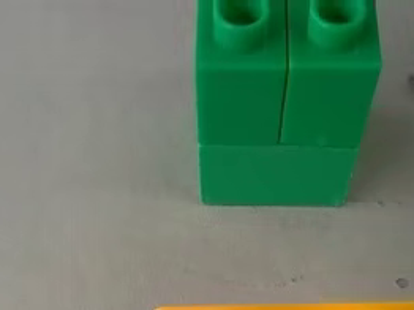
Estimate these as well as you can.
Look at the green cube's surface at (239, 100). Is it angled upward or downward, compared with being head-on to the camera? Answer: Downward
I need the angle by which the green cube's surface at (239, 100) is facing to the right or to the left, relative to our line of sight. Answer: To the right by 1°
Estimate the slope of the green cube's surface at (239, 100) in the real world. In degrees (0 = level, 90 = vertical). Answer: 85°
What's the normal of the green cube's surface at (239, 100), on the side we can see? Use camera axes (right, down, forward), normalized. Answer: [-0.01, 0.73, -0.69]
